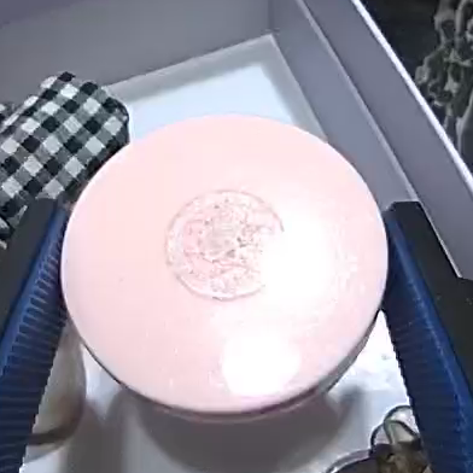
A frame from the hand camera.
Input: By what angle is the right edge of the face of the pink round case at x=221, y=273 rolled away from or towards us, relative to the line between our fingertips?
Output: towards by 5°
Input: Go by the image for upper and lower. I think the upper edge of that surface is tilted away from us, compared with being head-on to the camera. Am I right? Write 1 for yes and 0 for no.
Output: 1
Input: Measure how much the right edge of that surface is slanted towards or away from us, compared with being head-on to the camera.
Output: towards by 6°
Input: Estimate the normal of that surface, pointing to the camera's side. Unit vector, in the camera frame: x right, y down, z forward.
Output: [-0.08, -0.37, -0.93]
